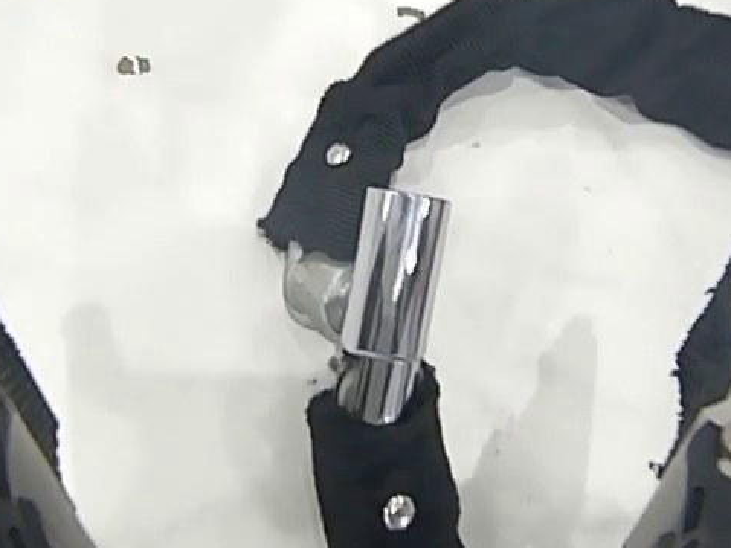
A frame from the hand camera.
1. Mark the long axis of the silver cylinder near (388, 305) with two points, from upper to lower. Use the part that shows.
(404, 190) and (371, 423)
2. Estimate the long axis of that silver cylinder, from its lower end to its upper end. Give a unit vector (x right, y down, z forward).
[0.14, -0.99, -0.02]
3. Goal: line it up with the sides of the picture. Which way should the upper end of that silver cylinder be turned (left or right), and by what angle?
Turn it 8° left
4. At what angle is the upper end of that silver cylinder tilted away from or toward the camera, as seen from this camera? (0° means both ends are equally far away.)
3° toward
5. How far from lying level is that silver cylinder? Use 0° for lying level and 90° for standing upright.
14°
